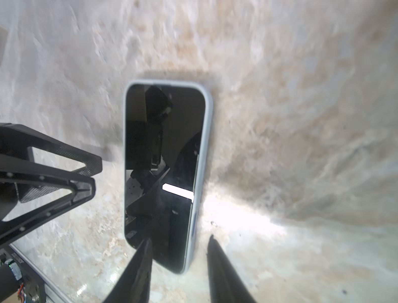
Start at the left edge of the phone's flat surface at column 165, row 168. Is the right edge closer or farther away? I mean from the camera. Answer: closer
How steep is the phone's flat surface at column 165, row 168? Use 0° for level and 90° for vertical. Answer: 3°
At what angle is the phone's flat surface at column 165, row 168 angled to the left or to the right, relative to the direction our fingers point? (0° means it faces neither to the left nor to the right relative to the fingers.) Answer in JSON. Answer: {"direction": "left", "degrees": 27}
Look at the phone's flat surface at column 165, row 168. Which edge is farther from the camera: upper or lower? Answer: the lower edge
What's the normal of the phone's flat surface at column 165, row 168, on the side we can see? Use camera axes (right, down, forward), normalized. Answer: x=-0.34, y=0.22, z=-0.91
